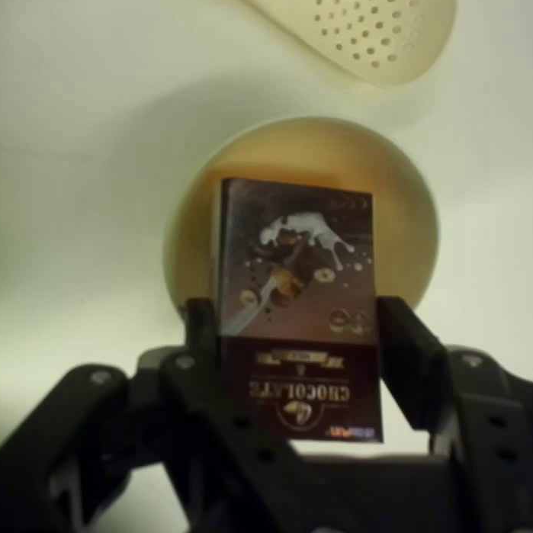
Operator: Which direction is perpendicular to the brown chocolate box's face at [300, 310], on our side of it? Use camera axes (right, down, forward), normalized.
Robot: x=0.27, y=-0.20, z=-0.94
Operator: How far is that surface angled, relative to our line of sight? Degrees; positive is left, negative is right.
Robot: -19
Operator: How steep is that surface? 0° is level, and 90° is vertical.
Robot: 27 degrees
